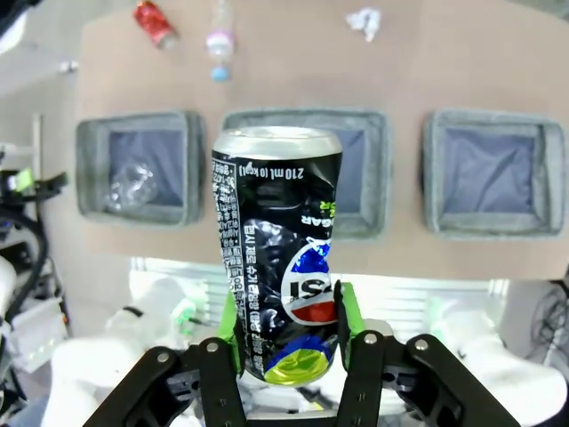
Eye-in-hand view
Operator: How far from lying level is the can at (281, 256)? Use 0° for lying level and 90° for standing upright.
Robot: 8°.
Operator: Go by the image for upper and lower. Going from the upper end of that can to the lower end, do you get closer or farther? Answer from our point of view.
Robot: Farther.
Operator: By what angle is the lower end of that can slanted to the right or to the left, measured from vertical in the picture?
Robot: To the right by 4°.
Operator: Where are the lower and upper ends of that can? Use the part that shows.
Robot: (291, 386) and (272, 126)
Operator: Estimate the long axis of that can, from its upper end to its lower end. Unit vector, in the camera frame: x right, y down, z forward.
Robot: (0.06, 0.95, 0.30)
